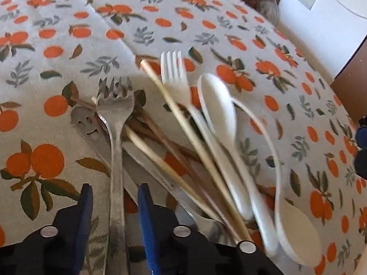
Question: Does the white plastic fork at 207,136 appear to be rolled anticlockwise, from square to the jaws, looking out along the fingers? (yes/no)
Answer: Yes.

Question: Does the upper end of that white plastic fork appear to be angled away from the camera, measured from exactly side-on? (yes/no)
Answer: Yes.

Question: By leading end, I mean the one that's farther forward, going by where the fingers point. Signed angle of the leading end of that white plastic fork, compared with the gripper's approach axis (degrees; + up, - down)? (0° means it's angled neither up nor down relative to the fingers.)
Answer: 44

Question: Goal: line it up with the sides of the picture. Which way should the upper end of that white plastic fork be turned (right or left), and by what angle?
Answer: Turn it 28° right.

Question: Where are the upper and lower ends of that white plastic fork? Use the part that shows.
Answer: 158,55 and 246,222

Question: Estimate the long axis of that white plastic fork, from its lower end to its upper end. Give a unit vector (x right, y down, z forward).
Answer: (-0.42, -0.83, 0.36)

